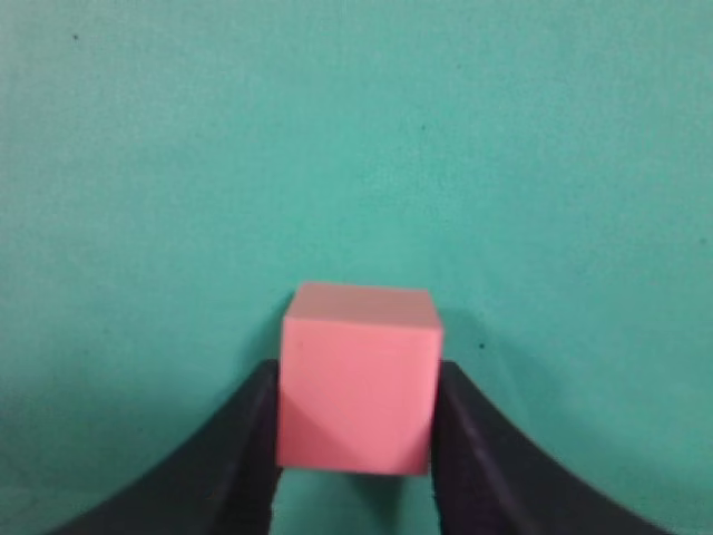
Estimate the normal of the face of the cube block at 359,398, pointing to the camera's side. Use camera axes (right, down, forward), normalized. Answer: [0.00, 0.11, -0.99]
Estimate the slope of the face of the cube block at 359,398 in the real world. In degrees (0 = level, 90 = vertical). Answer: 2 degrees
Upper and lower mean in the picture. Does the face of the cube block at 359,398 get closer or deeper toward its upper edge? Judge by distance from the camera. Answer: Closer
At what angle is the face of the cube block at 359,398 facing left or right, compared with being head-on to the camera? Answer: Right by 1 degree
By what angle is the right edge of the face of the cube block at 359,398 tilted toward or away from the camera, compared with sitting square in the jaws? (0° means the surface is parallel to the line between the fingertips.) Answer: Toward by 1 degree
